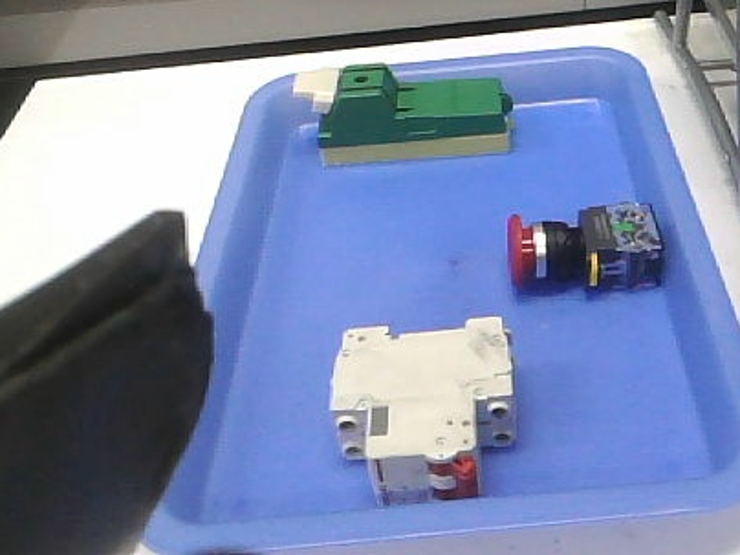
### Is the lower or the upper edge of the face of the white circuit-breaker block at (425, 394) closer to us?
The lower edge.

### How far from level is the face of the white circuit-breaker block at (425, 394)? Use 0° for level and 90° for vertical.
2 deg.

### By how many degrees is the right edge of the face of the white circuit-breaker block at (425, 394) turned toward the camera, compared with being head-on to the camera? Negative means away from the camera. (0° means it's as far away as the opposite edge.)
7

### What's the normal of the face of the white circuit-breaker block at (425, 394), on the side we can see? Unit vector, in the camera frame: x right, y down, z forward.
(-0.14, -0.68, -0.72)

